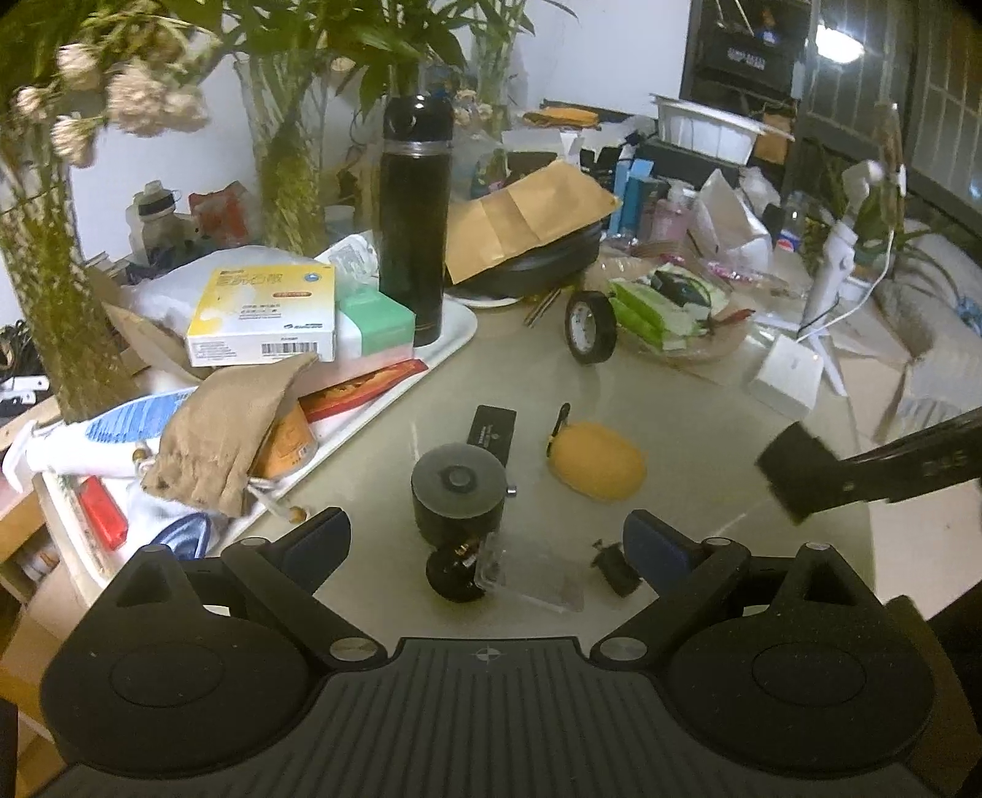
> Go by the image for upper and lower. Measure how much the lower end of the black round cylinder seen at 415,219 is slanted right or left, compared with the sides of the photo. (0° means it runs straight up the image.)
right by 1 deg
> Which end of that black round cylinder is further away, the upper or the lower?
lower
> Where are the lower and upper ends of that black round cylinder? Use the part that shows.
420,345 and 413,95
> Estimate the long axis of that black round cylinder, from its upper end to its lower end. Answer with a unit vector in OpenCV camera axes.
(-0.04, 0.79, 0.61)
